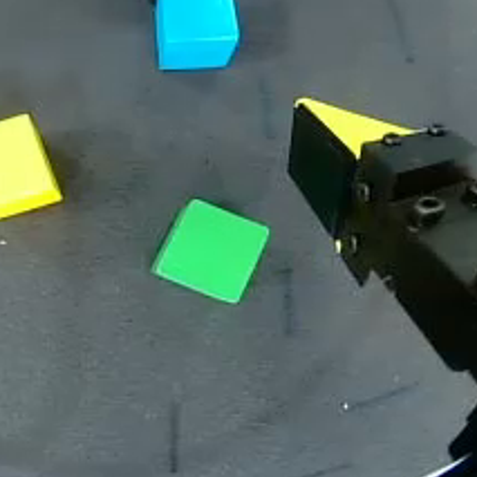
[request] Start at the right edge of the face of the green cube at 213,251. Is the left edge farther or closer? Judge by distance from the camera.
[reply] Closer
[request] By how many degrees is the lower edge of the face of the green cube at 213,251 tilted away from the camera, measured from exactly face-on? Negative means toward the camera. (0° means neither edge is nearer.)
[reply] -2
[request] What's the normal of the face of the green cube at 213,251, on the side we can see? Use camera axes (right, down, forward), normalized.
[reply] x=0.23, y=-0.07, z=-0.97
